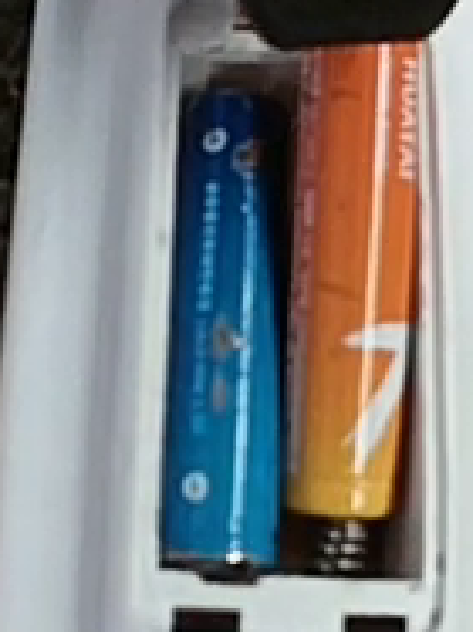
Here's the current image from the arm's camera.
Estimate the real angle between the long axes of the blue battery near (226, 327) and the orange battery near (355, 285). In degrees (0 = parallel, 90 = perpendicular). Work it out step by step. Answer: Ends: lower (228, 566); upper (224, 89)
Axis, upper to lower (right, down, forward): (0.01, 0.95, -0.30)
Other ends: upper (365, 42); lower (341, 527)
Other axis, lower to upper: (0.07, -0.98, 0.19)
Result: 8°.
